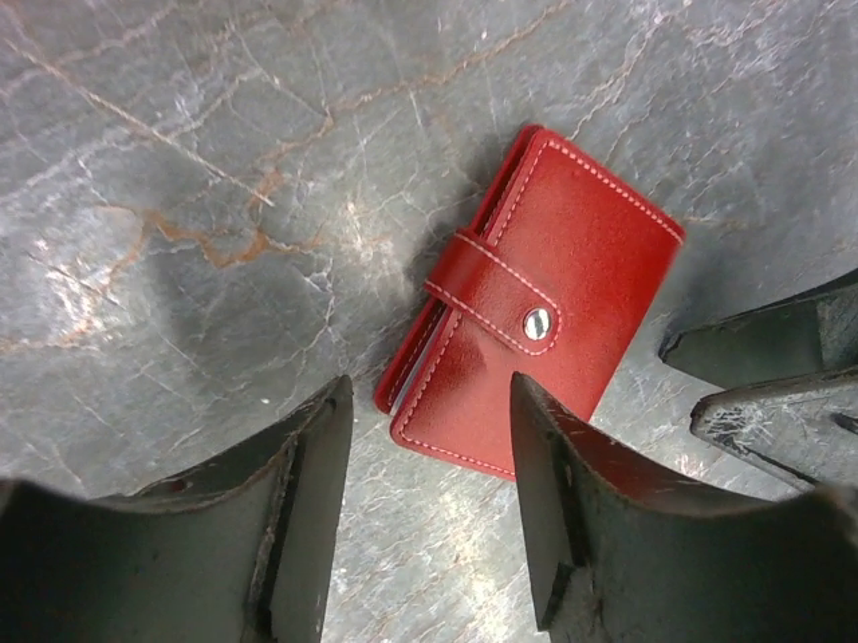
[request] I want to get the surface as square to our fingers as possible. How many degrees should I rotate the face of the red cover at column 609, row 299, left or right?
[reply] turn it 25° left
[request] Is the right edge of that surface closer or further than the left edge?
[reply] further
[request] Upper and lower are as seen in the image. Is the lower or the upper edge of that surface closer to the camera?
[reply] upper
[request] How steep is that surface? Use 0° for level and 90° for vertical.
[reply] 3°
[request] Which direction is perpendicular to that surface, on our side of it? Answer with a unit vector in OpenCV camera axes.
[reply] x=0.34, y=0.24, z=-0.91
